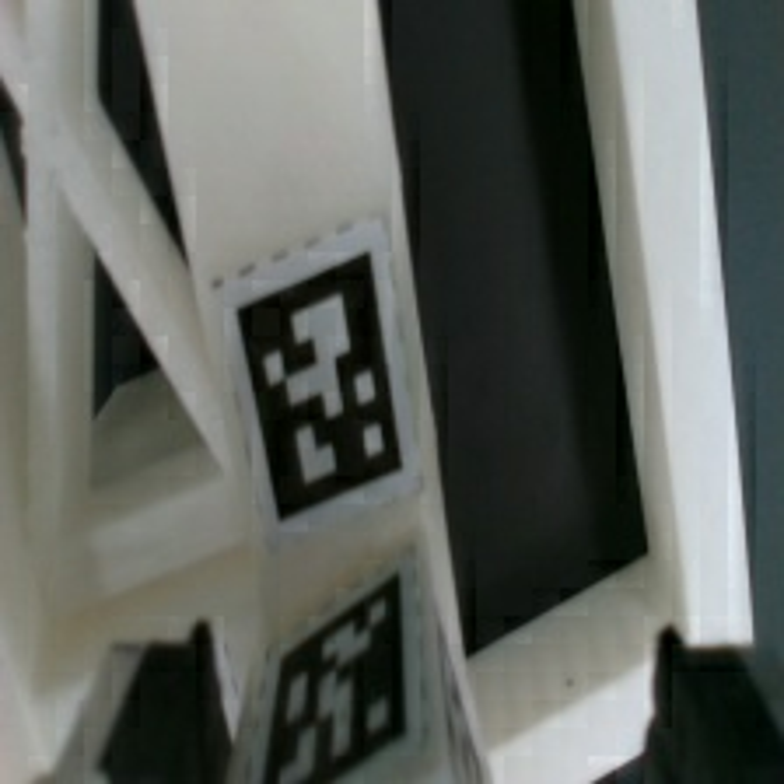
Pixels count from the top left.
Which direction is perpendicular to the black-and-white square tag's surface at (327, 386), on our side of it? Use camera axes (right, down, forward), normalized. x=-0.03, y=0.32, z=-0.95
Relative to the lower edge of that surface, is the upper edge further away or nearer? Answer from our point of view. Nearer.
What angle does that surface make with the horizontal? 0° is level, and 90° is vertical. 4°.
